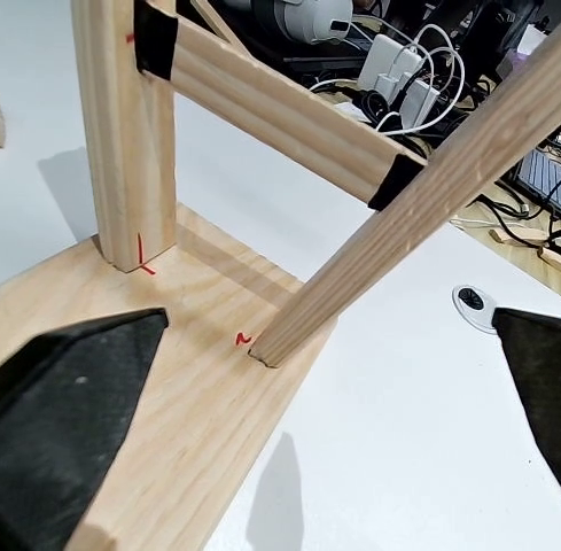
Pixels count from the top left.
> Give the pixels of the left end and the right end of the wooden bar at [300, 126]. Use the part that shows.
[169, 48] and [406, 190]
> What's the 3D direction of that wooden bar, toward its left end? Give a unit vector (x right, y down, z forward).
x=-0.84, y=-0.52, z=0.17
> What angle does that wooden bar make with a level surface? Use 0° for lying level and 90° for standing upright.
1°
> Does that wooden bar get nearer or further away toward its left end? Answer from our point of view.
further away
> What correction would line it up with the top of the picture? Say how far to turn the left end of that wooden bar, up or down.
turn it down by 31°
